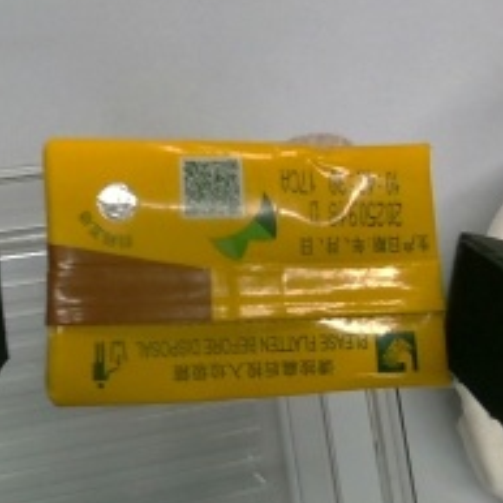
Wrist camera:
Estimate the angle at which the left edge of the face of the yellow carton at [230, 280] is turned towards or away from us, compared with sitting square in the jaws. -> Towards us by 6°.
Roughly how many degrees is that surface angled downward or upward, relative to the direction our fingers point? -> Upward by 21°.
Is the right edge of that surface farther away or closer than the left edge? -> Farther away.
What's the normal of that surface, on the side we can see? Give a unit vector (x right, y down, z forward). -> [0.24, -0.03, -0.97]
